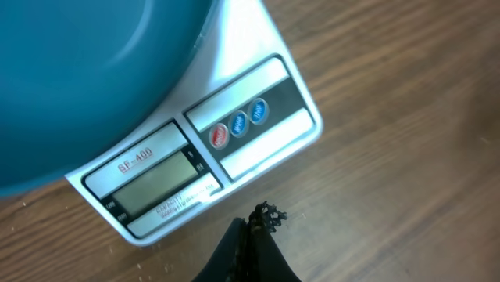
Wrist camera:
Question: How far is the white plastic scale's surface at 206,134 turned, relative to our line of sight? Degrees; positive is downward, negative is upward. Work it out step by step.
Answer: Normal (right, down, forward): (0.17, 0.27, -0.95)
Result: 14

